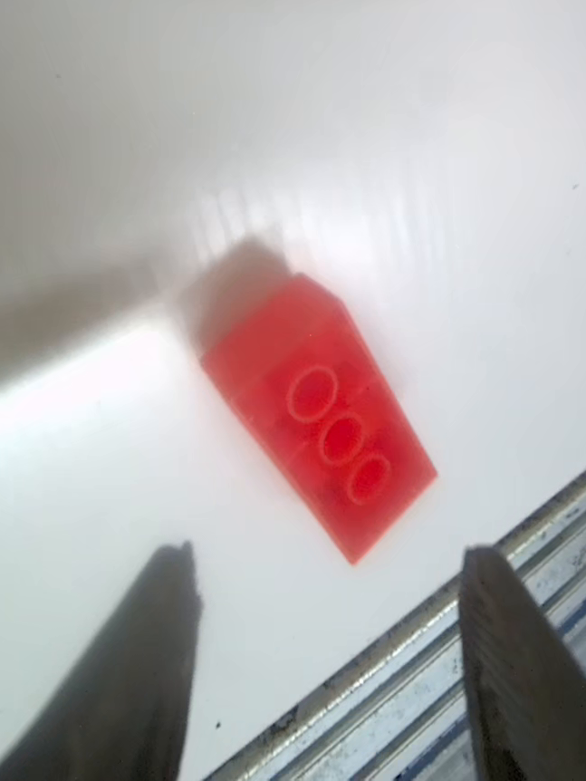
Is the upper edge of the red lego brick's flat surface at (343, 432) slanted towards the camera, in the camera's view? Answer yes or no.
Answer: yes
